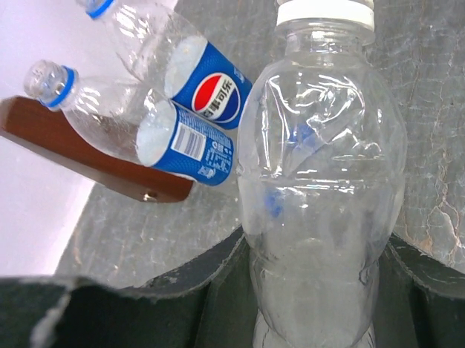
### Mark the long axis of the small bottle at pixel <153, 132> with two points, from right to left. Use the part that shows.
<246, 174> and <26, 75>

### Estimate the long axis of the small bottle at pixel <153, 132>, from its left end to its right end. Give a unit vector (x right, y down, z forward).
(0.72, 0.32, 0.61)

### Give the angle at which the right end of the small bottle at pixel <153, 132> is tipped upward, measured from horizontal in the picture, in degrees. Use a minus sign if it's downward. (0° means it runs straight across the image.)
-24

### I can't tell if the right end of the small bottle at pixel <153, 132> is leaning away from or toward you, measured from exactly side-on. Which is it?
Away from me.

